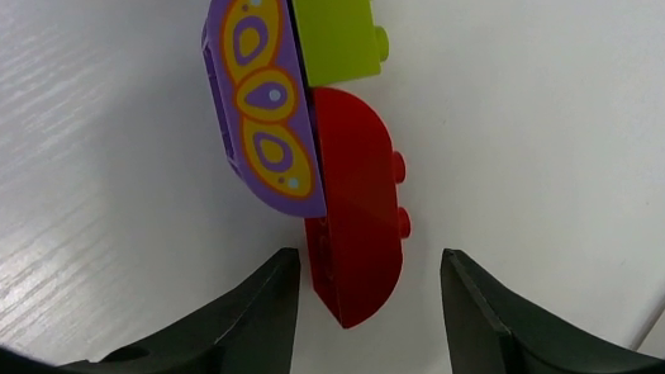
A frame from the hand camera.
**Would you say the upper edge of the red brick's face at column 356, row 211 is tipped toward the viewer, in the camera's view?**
Yes.

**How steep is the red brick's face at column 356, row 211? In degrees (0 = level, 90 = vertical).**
4°.

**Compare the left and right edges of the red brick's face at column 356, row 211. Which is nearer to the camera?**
Left.

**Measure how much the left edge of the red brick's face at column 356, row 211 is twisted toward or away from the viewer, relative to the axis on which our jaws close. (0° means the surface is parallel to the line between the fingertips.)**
19° toward.

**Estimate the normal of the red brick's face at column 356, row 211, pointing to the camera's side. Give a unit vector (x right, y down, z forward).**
[0.26, 0.20, -0.95]

